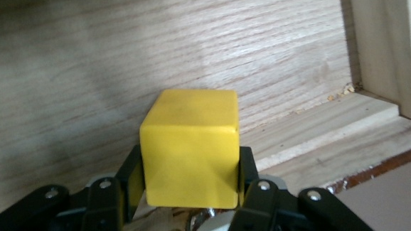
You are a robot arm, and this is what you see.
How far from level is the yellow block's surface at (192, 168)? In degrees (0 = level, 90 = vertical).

17°

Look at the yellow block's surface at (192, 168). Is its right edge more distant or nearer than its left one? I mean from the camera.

nearer

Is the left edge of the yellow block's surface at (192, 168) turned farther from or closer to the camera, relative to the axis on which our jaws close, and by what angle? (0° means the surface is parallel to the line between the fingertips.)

farther by 5°

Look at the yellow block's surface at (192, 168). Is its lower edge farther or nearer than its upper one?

farther

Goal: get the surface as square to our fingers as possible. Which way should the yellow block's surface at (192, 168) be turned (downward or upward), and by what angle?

turn it up by 6°

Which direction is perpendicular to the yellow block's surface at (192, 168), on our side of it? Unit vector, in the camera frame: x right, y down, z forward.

[-0.10, 0.40, -0.91]

